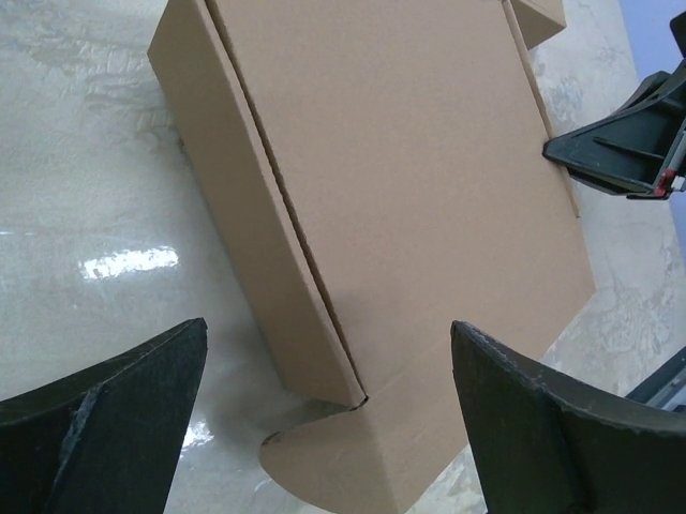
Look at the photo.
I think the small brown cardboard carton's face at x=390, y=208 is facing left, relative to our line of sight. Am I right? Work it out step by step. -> Normal (right, down, forward): x=0.60, y=-0.15, z=-0.78
Result: No
